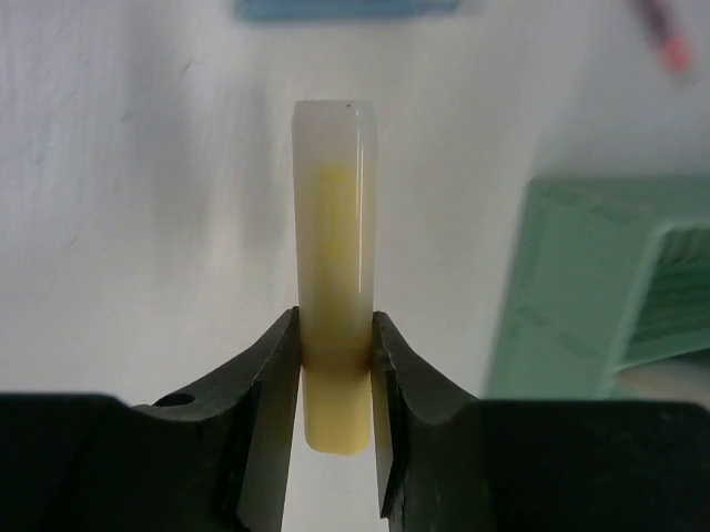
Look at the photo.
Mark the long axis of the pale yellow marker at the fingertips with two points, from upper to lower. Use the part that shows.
[325, 100] and [342, 455]
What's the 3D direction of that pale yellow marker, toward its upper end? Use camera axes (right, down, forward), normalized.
(-0.03, -0.97, -0.26)
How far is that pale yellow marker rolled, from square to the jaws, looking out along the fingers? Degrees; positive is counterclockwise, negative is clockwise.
3
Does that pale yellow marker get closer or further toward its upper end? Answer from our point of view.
closer
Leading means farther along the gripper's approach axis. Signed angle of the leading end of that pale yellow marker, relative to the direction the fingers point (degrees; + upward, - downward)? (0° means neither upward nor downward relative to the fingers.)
55
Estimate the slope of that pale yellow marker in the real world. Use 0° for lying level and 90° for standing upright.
9 degrees
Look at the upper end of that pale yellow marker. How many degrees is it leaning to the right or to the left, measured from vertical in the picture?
left by 3 degrees
